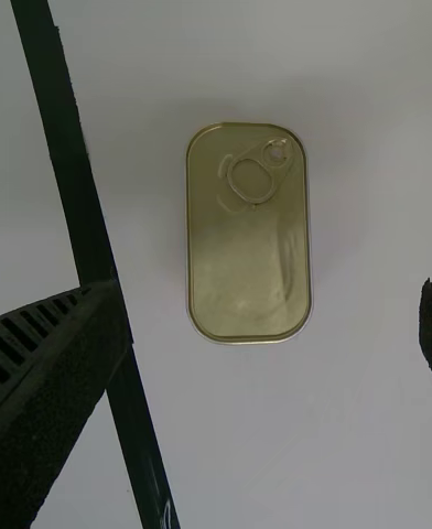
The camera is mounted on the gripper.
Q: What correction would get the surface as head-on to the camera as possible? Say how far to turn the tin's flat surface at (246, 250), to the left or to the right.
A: Turn it 2 degrees to the right.
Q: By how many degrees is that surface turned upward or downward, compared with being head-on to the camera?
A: 4 degrees upward.
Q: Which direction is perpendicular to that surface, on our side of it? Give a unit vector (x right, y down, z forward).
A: x=-0.11, y=-0.03, z=-0.99
